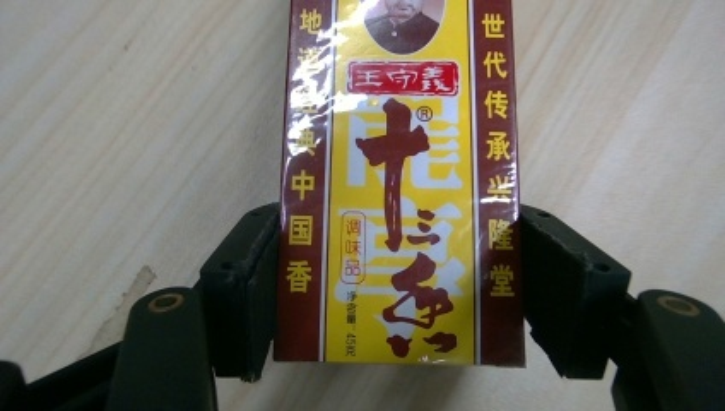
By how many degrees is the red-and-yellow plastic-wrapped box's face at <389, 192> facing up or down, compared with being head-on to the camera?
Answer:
Up by 13 degrees.
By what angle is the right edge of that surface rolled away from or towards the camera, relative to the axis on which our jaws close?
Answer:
Towards by 2 degrees.
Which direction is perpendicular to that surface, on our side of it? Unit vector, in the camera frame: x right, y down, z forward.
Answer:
[-0.03, -0.19, -0.98]
